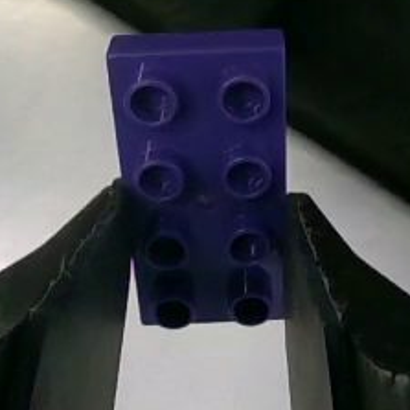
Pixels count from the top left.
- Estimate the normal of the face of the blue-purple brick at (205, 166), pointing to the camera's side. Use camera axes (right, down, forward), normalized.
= x=-0.06, y=0.51, z=-0.86
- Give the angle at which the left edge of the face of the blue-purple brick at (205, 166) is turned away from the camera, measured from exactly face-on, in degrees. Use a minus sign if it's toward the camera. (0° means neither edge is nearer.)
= 4
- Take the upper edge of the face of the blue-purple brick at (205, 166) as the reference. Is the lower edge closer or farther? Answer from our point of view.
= Farther.
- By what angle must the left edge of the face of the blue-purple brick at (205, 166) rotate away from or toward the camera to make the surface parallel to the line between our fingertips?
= Turn it 1° toward the camera.
